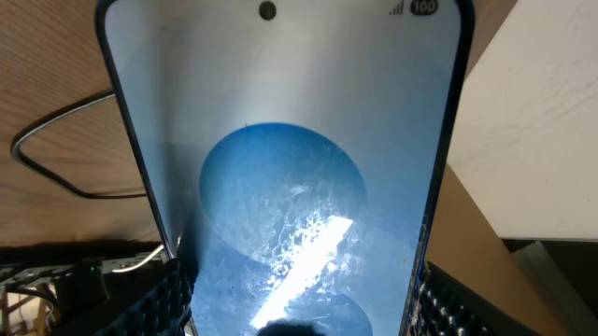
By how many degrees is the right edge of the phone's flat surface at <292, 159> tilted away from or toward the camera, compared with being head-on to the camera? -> 6° toward the camera.
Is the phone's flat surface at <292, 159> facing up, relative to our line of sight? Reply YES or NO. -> NO
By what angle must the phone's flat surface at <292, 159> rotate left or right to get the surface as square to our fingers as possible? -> Turn it 4° right.
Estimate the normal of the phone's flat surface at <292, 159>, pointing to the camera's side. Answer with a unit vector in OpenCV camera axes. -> (-0.08, 0.37, -0.93)
